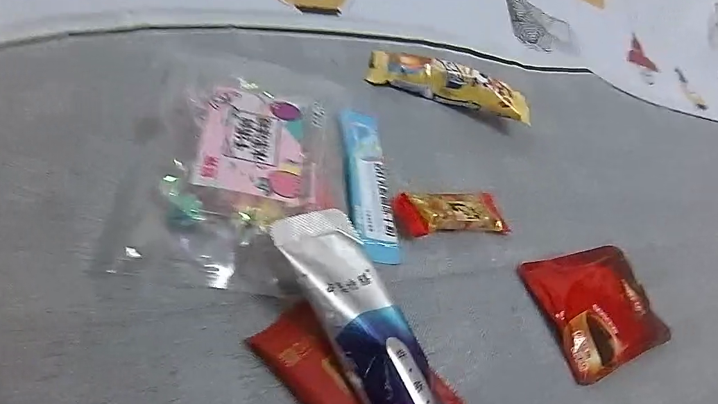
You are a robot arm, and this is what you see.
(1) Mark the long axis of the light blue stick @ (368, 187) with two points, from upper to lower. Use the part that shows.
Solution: (355, 108) and (380, 267)
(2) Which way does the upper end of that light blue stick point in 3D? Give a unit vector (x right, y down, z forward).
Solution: (-0.11, -0.75, 0.65)
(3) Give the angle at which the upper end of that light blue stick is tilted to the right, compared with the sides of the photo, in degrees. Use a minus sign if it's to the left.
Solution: -9
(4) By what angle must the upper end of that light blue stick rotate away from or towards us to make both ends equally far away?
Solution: turn it towards us by 43°
